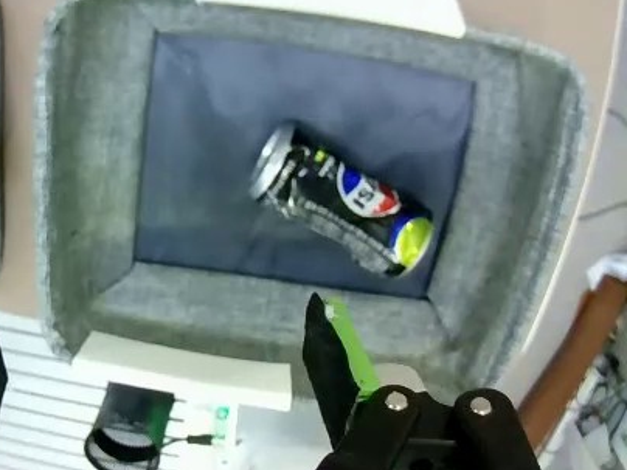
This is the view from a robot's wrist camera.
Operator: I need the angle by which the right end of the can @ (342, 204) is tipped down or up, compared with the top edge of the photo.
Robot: 32 degrees down
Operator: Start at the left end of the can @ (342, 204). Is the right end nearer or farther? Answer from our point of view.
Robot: farther
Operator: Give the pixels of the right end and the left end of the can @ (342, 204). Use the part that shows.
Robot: (424, 256) and (260, 154)
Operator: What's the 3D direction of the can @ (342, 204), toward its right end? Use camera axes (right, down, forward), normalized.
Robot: [0.82, 0.48, 0.30]
